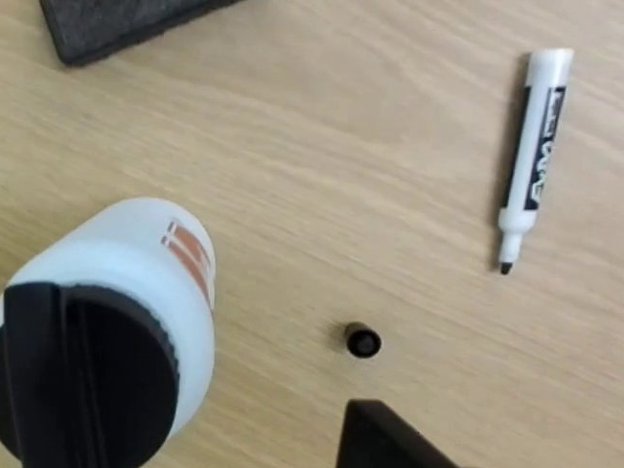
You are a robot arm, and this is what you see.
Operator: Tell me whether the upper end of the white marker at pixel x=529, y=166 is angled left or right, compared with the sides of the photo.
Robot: Right
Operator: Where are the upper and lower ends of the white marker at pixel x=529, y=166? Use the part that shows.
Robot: x=555, y=49 and x=506, y=274
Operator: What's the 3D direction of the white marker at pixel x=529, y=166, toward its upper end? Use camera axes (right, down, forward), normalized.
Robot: [0.08, -0.98, -0.15]
